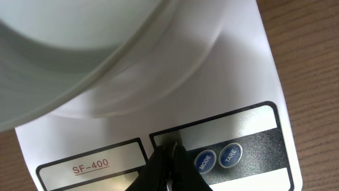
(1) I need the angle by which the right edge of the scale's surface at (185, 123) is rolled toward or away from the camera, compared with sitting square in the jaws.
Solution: toward by 3°
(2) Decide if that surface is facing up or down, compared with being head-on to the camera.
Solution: down
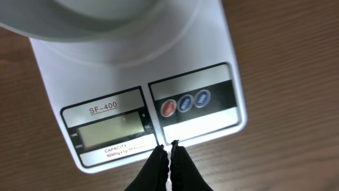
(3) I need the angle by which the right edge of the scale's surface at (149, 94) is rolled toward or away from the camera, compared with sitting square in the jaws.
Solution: away by 4°
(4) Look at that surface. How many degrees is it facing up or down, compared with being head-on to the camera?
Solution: down by 8°
